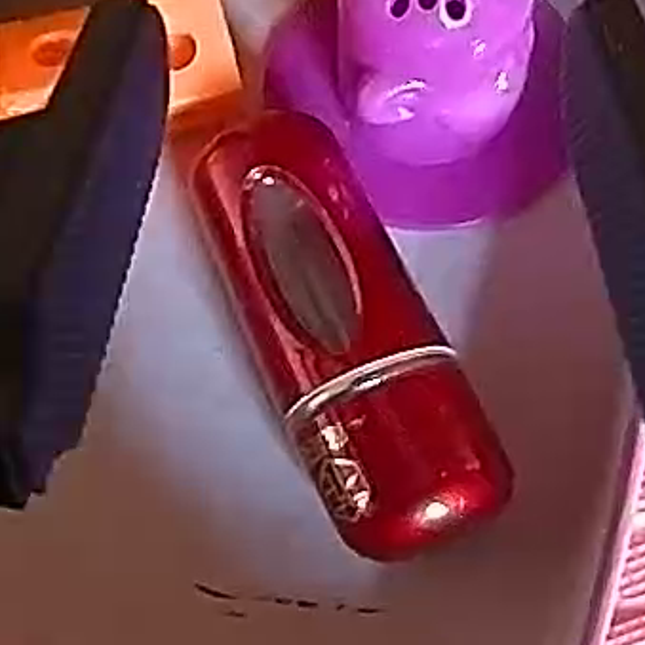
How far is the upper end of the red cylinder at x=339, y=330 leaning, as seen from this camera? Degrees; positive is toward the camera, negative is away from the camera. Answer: -21
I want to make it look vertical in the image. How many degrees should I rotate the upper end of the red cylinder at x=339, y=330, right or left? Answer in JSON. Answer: {"turn": "right", "degrees": 24}
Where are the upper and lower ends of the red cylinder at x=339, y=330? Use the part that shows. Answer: x=245, y=109 and x=439, y=546
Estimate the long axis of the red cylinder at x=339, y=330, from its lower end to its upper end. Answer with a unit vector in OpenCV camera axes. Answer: x=-0.35, y=-0.86, z=0.36
